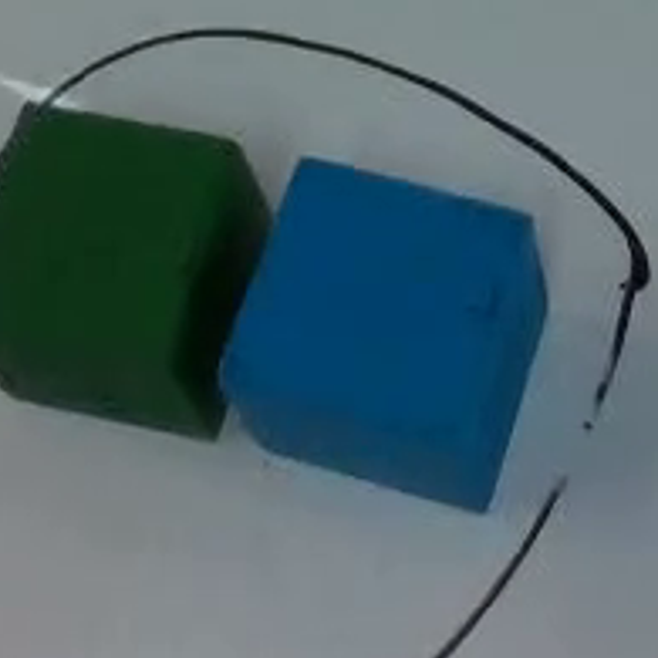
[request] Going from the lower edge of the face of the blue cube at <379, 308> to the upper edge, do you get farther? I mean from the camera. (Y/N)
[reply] Y
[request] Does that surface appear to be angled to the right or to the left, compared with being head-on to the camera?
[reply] To the left
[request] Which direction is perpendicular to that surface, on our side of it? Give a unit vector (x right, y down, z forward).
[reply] [-0.15, -0.34, -0.93]
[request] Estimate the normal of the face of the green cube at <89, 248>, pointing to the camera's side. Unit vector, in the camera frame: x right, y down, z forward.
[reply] [-0.18, -0.34, -0.92]
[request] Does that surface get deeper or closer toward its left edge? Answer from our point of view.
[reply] Deeper
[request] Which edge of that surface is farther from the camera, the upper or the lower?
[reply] The upper edge
